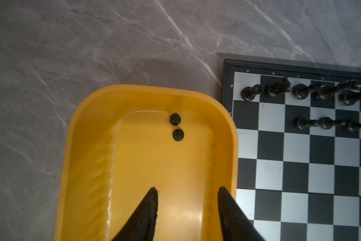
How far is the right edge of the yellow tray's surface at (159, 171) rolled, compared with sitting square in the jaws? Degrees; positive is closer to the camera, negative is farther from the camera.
-1
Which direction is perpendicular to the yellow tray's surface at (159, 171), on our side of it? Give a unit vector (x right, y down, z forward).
x=-0.04, y=-0.04, z=-1.00
